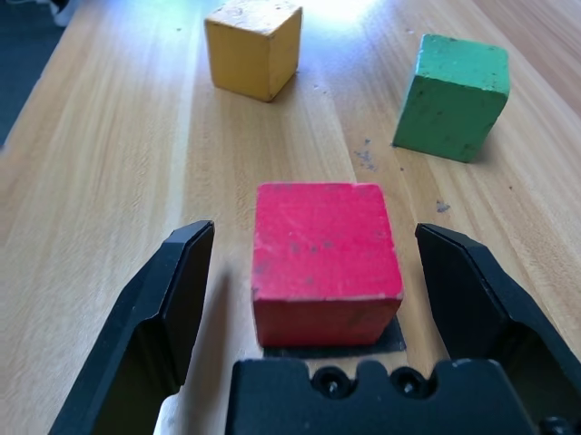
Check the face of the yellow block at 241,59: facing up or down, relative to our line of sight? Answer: Down
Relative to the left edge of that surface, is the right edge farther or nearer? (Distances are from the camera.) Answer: Nearer
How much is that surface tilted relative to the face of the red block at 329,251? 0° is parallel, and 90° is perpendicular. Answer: 88°
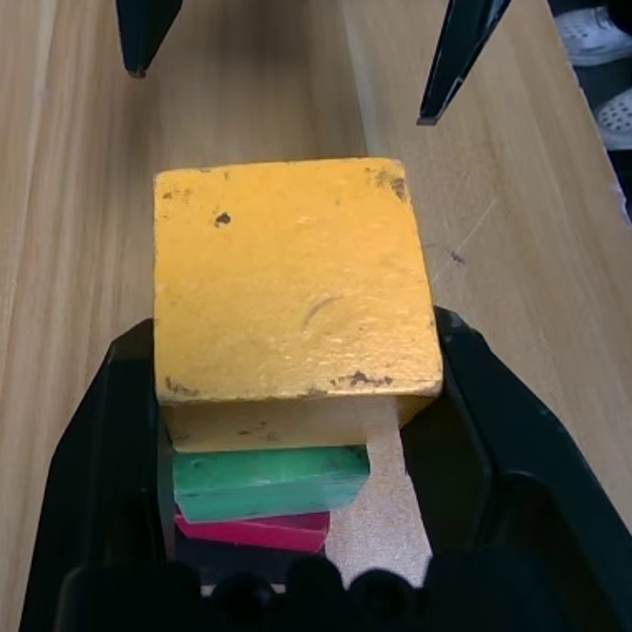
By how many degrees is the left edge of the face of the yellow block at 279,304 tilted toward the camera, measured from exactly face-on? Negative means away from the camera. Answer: 3
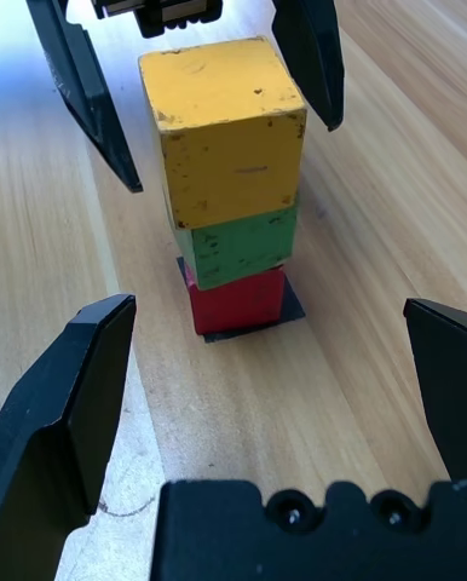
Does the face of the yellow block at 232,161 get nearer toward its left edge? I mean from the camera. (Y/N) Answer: Y
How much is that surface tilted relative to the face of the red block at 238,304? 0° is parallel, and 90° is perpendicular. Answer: 5°
